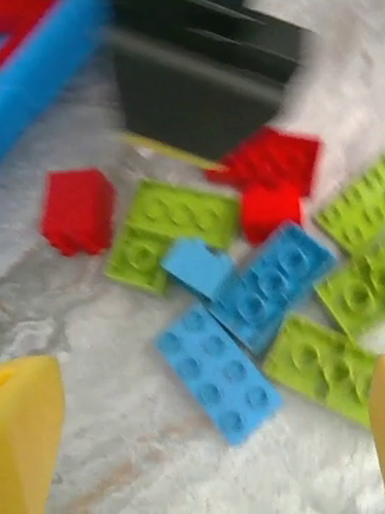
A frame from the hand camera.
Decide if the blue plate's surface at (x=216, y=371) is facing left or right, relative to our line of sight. Left.
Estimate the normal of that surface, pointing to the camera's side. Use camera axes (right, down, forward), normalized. [-0.19, -0.31, -0.93]
